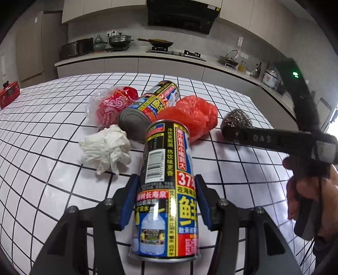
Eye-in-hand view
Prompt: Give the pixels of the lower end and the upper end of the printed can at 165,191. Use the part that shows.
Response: 163,262 and 167,119

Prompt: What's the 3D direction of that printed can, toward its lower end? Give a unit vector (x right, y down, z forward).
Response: (-0.01, 0.73, -0.68)

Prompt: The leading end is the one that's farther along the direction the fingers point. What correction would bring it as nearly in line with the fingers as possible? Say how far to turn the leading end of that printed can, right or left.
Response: Turn it 2° left

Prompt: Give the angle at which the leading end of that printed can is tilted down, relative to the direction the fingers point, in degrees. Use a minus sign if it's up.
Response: -35

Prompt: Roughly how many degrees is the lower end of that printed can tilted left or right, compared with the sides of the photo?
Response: 2° left

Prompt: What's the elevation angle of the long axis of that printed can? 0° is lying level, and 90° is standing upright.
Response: 4°

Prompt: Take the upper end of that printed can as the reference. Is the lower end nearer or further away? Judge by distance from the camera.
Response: Nearer

